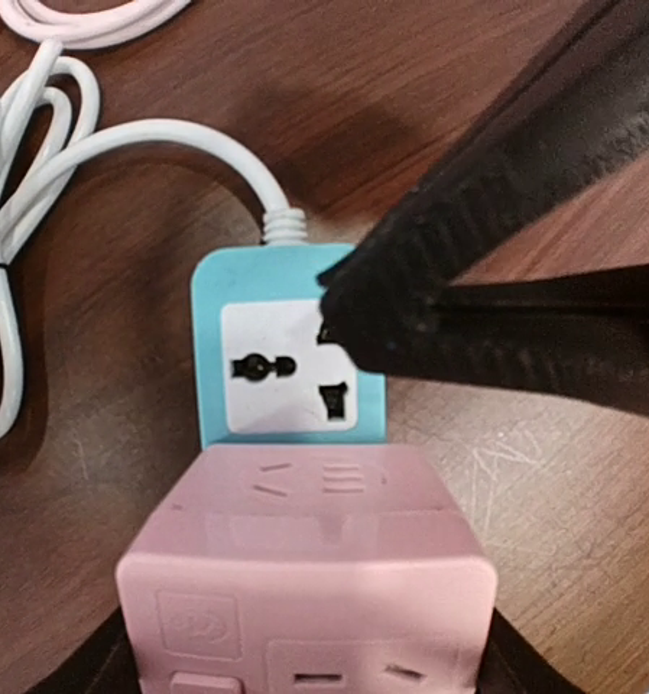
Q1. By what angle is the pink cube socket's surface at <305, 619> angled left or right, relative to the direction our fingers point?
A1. 2 degrees left.

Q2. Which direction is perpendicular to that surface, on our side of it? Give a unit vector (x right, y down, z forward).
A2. (0.01, 0.07, -1.00)

